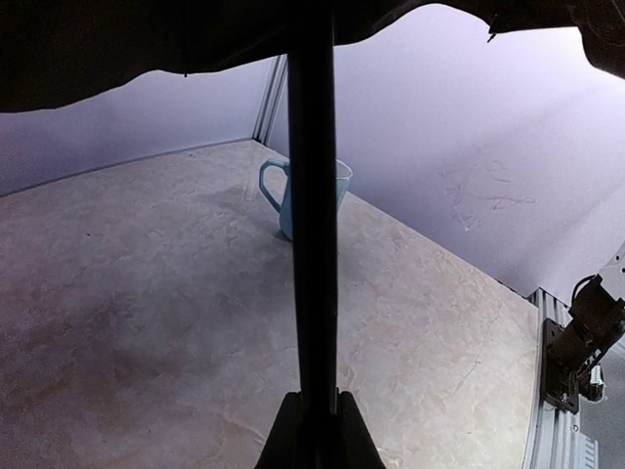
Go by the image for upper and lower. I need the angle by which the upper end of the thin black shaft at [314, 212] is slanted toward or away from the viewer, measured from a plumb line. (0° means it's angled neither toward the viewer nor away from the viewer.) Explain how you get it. Ends: upper [310, 0]; lower [317, 425]
Axis, lower to upper (right, down, forward): [-0.02, -0.95, -0.32]
Up: [0.29, -0.81, -0.51]
Result: away by 10 degrees
